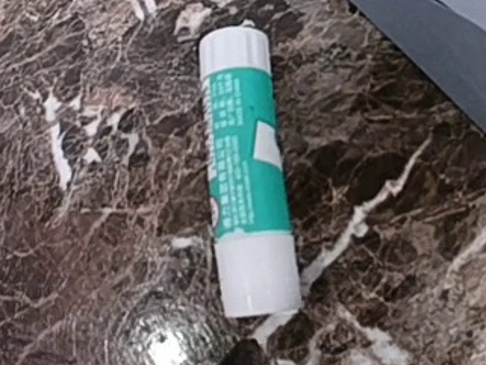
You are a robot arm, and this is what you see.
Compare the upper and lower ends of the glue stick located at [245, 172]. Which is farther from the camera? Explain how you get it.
Ends: upper [235, 28]; lower [261, 315]
Axis, lower to upper (right, down, forward): [-0.08, -0.97, 0.22]
Result: upper
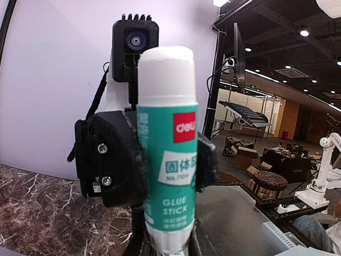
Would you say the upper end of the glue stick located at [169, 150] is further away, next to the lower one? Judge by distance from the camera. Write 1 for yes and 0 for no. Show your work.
Ends: upper [166, 46]; lower [171, 253]
Axis, lower to upper (right, down, forward): [-0.02, -0.99, -0.14]
Result: 0
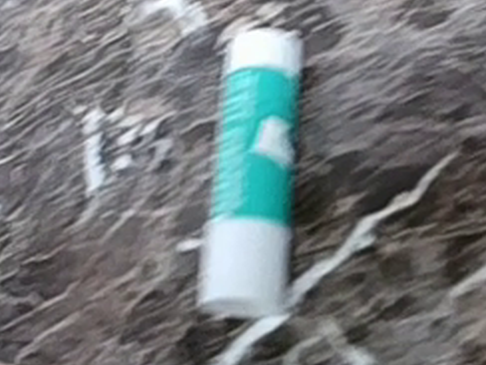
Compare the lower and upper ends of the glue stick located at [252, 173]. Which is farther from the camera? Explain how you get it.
Ends: upper [269, 29]; lower [238, 317]
Axis, lower to upper (right, down, forward): [0.10, -0.92, 0.39]
Result: upper
